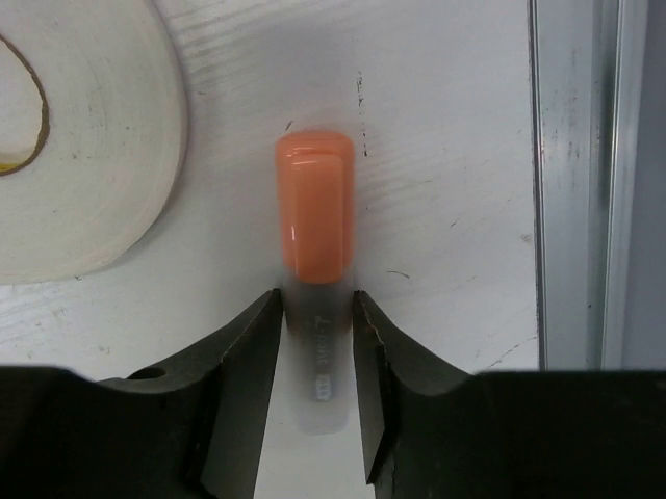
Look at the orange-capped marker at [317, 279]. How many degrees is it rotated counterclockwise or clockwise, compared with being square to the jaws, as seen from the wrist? 0 degrees.
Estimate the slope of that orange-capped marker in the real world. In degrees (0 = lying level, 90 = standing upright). 5 degrees.
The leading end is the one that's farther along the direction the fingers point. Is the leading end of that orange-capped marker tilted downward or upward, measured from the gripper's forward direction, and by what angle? Upward by 70 degrees.
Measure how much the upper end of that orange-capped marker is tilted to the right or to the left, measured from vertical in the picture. To the left by 1 degree.
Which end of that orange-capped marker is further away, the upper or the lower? The lower end.
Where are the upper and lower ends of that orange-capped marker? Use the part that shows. [314, 131] and [320, 432]
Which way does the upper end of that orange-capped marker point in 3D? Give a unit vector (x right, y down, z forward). [0.00, -0.87, -0.50]
